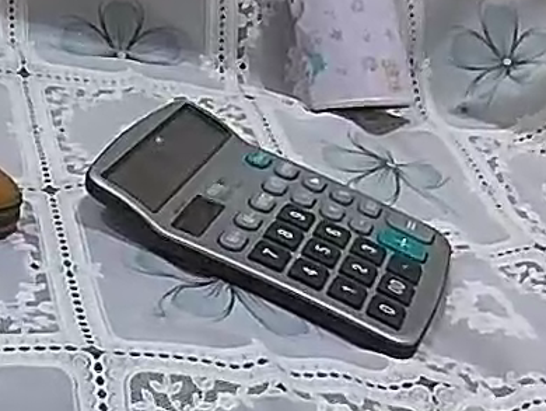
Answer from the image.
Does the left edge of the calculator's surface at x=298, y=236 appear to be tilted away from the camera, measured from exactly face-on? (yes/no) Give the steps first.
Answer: Normal (right, down, forward): (0.29, -0.84, -0.46)
Result: No.
